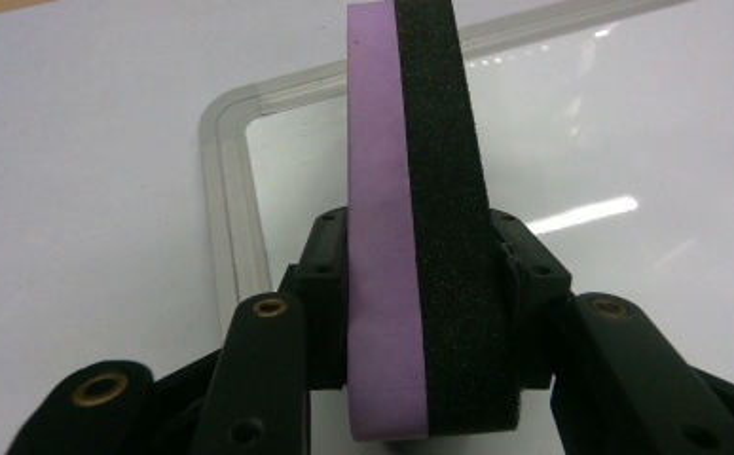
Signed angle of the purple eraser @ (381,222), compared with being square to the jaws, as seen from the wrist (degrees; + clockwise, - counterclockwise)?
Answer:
-2
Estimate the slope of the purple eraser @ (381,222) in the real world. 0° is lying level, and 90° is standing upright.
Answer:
3°
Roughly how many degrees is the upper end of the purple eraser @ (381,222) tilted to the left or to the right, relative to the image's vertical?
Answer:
to the left by 2°
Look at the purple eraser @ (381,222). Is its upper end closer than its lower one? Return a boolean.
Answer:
false
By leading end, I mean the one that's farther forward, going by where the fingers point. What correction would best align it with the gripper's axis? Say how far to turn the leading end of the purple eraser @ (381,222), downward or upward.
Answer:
turn it downward by 50°
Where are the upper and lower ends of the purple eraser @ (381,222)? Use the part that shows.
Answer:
(372,3) and (389,439)
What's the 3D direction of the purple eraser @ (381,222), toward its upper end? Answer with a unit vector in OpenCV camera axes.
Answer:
(-0.02, -0.92, 0.39)
